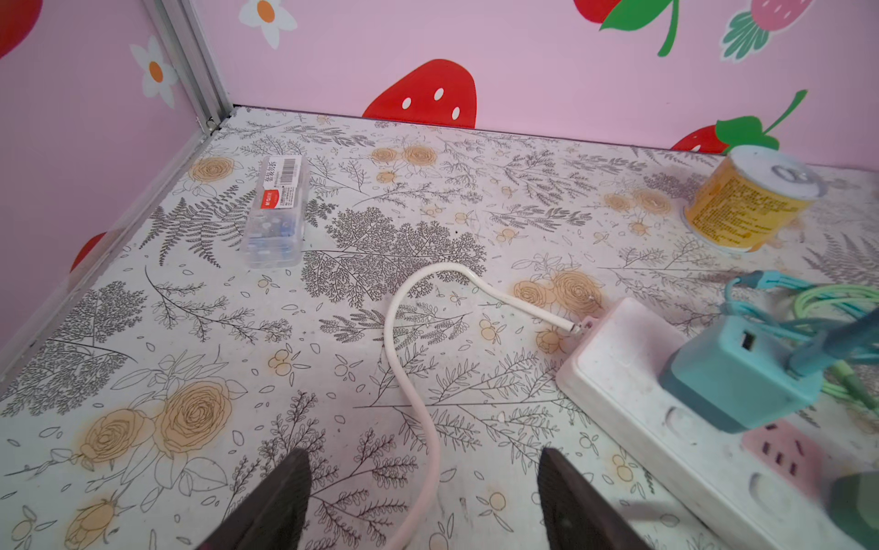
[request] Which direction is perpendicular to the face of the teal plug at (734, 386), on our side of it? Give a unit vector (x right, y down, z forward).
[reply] x=-0.69, y=0.49, z=-0.54
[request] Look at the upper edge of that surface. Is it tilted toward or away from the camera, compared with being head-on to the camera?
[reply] toward
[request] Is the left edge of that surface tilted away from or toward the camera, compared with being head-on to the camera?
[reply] away
